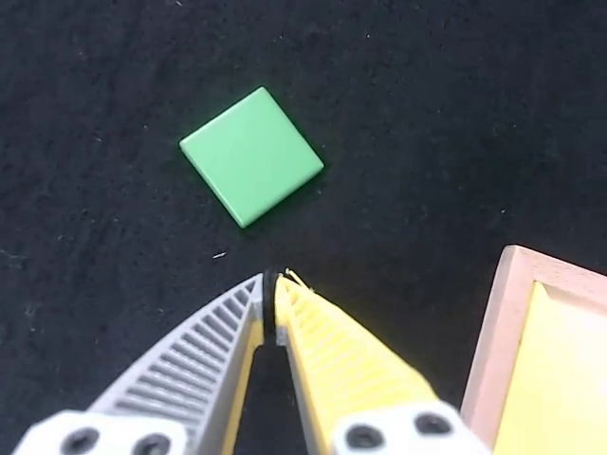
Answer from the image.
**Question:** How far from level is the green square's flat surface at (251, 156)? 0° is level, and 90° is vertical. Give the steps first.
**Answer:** Normal (right, down, forward): (0.13, -0.10, -0.99)
Up: (0.12, -0.10, -0.99)
Result: 0°

